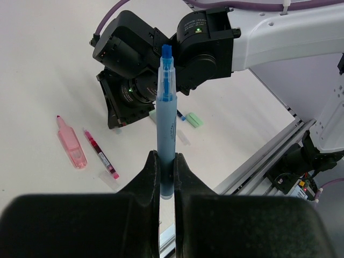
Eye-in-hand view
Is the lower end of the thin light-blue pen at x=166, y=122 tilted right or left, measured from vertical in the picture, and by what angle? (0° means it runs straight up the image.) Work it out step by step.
Ends: lower x=166, y=199; upper x=166, y=44
Result: 0 degrees
